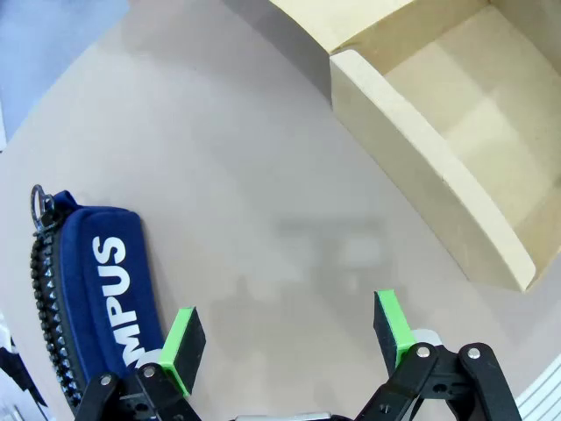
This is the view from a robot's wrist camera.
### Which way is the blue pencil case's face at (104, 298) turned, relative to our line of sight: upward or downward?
Up.

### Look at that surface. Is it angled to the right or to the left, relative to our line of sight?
Right.

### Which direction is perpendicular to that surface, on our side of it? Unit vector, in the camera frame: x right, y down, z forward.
(0.93, -0.27, -0.25)

